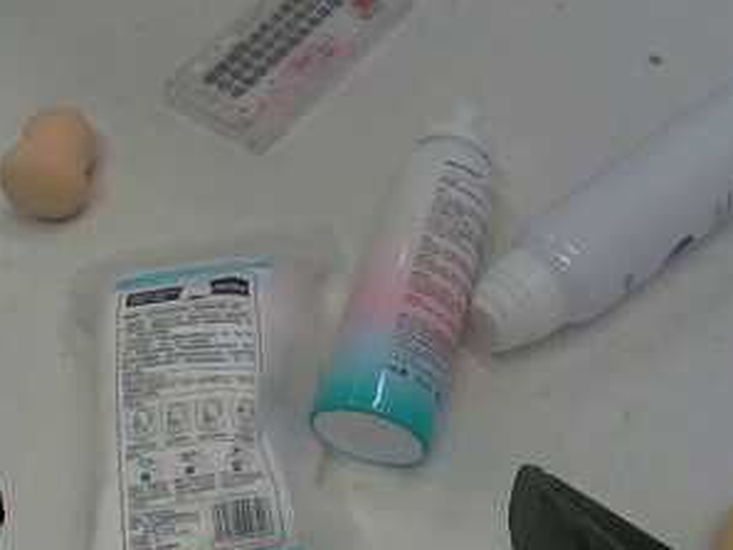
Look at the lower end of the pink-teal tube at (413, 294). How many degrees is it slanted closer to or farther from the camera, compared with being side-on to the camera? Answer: 32° closer.
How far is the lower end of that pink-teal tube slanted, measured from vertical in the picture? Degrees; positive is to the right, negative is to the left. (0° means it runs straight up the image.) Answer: -17
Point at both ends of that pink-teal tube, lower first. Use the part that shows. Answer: (364, 460) and (465, 121)
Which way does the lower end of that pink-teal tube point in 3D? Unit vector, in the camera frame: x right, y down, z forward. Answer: [-0.26, 0.81, -0.52]
